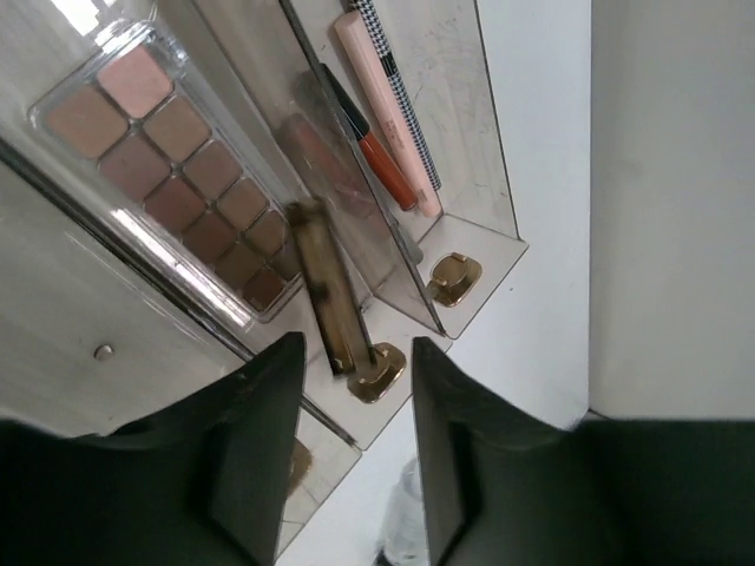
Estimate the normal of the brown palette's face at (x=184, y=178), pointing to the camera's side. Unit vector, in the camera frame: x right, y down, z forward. [0.69, 0.39, -0.61]
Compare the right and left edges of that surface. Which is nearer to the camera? the left edge
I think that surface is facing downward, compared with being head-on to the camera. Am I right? yes
